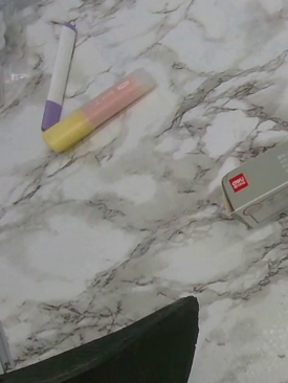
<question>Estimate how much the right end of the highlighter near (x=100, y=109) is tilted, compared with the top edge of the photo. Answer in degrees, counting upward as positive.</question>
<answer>35</answer>
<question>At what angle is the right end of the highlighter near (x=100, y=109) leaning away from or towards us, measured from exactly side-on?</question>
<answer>6 degrees towards</answer>
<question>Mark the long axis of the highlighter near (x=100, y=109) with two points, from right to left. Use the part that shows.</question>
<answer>(x=149, y=74) and (x=48, y=146)</answer>
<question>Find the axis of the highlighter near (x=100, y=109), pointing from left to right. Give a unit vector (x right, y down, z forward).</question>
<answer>x=0.77, y=-0.63, z=-0.14</answer>
